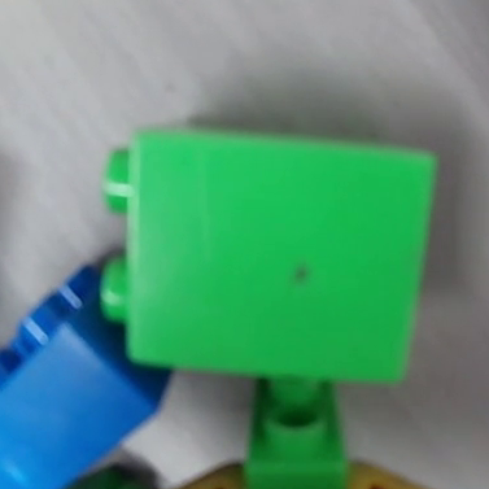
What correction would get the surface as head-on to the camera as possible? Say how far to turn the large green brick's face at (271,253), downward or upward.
Turn it upward by 15 degrees.
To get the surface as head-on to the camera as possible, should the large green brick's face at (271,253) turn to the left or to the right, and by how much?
0 degrees.
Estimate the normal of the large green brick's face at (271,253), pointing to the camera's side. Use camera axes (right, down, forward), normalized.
x=-0.05, y=0.24, z=-0.97
